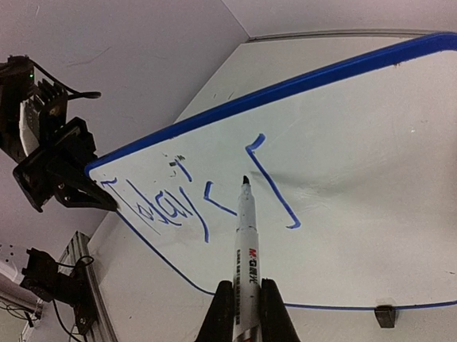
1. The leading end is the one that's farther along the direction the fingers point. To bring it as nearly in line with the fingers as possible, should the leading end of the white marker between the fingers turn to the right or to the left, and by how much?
0 degrees
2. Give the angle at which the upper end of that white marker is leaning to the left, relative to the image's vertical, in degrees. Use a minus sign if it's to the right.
-1
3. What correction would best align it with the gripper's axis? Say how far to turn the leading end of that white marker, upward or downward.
turn it 2 degrees down
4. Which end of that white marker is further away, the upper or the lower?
upper
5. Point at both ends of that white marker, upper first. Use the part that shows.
<247, 176> and <245, 341>
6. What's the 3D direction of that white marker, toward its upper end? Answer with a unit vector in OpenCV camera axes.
(0.07, -0.53, 0.85)
